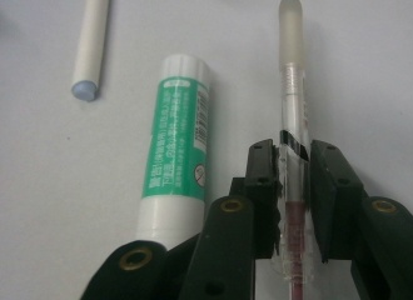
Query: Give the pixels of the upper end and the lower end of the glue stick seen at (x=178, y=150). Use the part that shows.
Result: (x=187, y=55) and (x=169, y=248)
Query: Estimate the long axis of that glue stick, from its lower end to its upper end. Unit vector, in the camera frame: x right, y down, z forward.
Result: (0.04, -0.91, 0.40)
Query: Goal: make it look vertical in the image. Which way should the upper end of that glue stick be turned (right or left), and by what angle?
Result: turn it left by 5 deg
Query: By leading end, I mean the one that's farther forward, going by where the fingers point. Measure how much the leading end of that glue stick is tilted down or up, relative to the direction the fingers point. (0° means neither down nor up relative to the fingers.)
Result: up by 48 deg
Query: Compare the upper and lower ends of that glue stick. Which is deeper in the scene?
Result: upper
